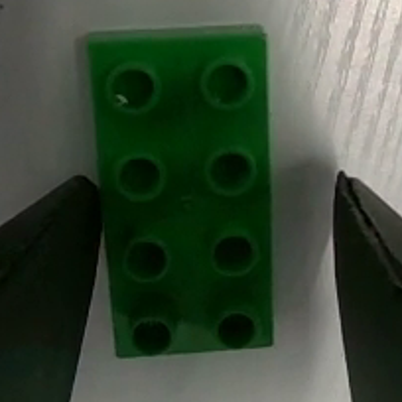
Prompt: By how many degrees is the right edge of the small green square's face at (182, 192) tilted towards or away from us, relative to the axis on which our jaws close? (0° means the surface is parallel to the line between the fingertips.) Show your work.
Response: Normal (right, down, forward): [0.02, 0.37, -0.93]
Line between the fingertips: [1.00, 0.01, -0.06]
Result: 5 deg away

